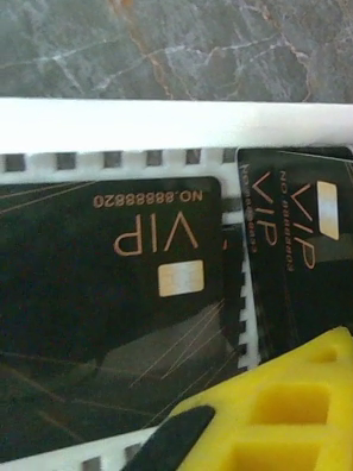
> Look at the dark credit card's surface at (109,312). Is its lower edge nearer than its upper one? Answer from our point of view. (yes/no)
no
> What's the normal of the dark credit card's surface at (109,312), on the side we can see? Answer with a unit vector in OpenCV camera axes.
x=0.15, y=0.22, z=-0.96
